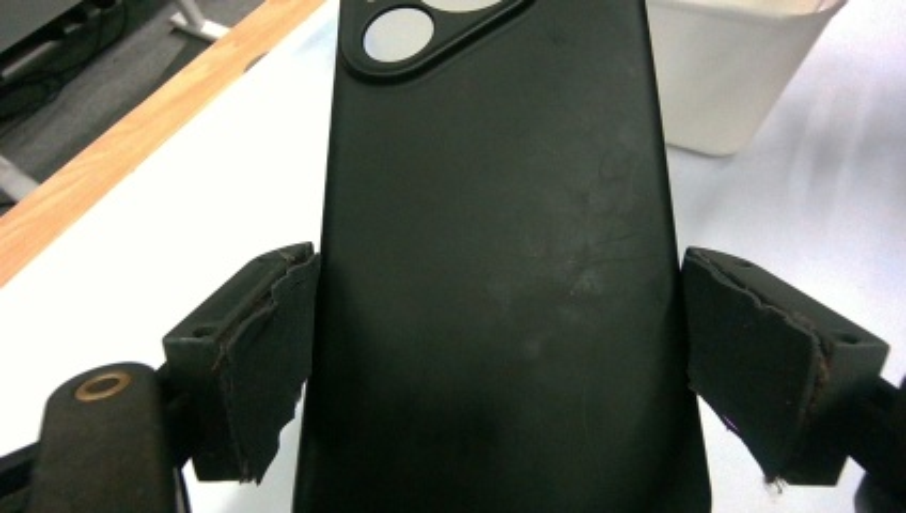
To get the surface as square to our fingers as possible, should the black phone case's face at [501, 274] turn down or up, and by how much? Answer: turn it 33 degrees down
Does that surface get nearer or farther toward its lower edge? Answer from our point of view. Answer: nearer
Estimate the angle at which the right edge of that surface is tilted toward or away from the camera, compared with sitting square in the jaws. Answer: 6 degrees toward
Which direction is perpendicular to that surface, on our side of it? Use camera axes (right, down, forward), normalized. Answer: x=-0.10, y=-0.26, z=-0.96
